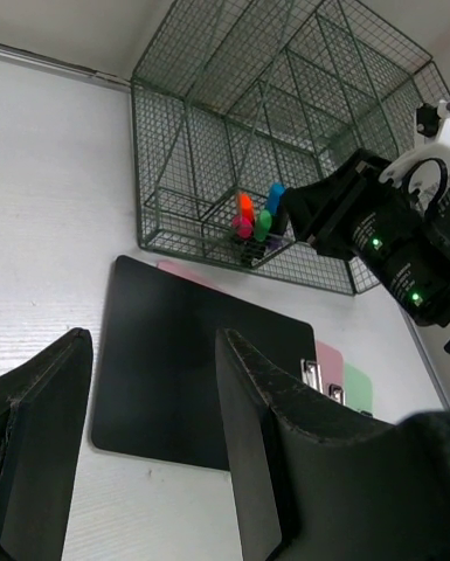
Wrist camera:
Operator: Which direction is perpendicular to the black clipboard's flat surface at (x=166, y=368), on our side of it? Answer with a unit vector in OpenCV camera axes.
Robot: x=0.59, y=-0.44, z=-0.68
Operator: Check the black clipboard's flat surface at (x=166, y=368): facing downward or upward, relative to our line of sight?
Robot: up
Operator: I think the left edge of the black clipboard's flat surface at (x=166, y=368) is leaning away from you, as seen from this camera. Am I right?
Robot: no
